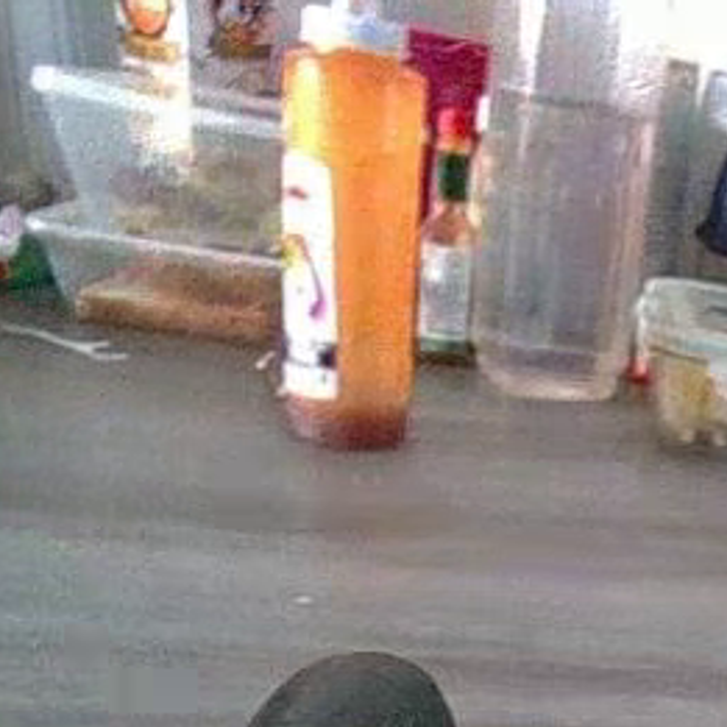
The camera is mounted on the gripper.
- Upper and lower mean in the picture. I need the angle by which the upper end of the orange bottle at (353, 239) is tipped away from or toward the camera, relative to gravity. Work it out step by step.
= Ends: upper (363, 6); lower (344, 448)
Axis, lower to upper (right, down, forward): (0.08, -0.97, -0.25)
Up: (0.07, -0.96, -0.27)
Result: away from the camera by 1 degree
